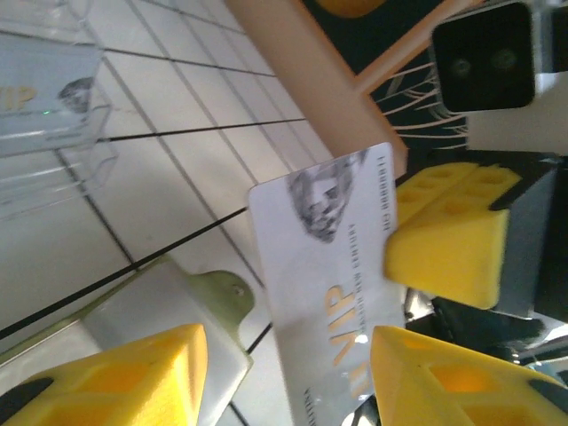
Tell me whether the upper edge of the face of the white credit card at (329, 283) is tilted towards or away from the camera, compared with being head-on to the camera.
towards the camera
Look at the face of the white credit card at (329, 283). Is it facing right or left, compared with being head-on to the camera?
right
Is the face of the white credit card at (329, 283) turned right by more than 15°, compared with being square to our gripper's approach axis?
yes
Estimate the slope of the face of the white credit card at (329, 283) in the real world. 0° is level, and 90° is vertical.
43°
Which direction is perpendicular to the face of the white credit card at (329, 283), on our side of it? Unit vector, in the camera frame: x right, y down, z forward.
[0.59, 0.15, -0.79]
